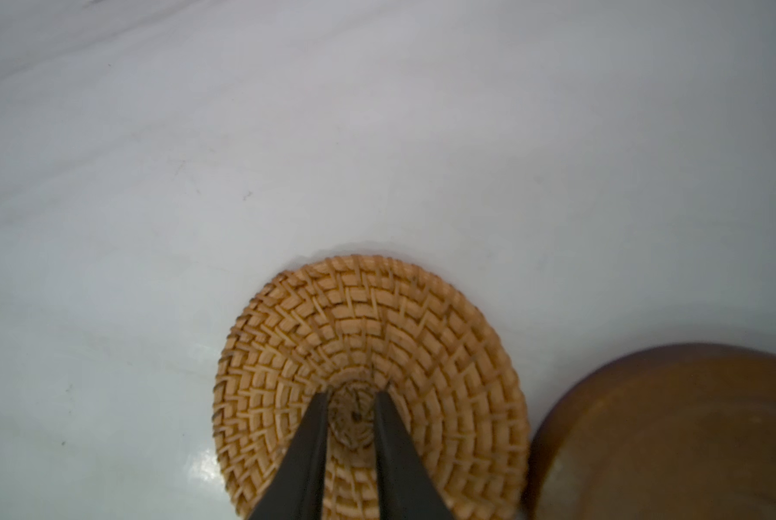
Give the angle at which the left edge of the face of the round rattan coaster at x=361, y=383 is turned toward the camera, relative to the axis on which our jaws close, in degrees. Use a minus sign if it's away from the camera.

-10

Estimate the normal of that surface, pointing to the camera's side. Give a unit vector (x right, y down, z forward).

(-0.04, -0.05, -1.00)

